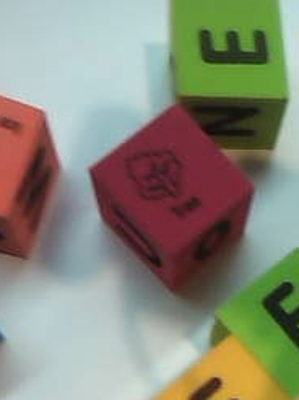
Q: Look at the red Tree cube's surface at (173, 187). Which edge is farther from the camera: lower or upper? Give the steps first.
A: Normal (right, down, forward): [0.00, -0.39, -0.92]
Result: the upper edge
